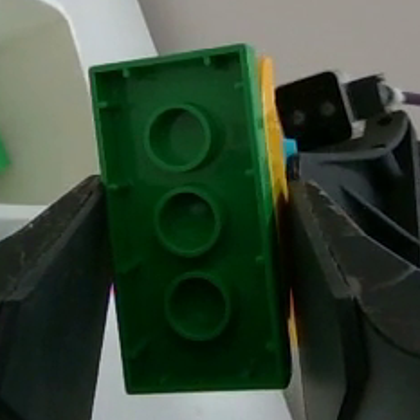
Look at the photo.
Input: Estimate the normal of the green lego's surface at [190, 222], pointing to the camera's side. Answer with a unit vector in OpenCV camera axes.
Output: (-0.21, 0.05, -0.98)
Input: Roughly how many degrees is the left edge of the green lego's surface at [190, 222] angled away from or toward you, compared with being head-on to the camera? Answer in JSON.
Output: {"direction": "away", "degrees": 14}
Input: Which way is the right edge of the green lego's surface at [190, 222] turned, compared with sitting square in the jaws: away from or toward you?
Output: toward
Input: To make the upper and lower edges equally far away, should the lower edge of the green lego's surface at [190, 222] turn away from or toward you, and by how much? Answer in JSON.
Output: {"turn": "toward", "degrees": 4}
